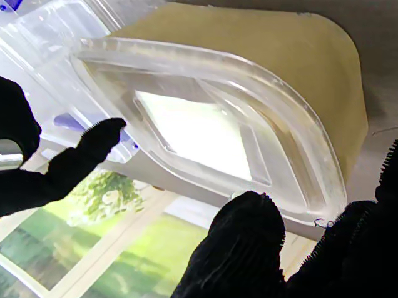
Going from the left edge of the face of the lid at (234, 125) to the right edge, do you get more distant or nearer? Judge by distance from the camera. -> Nearer
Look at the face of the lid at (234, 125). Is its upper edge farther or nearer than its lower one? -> Nearer
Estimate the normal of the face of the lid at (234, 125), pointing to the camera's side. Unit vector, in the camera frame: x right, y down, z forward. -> [-0.63, 0.70, -0.34]
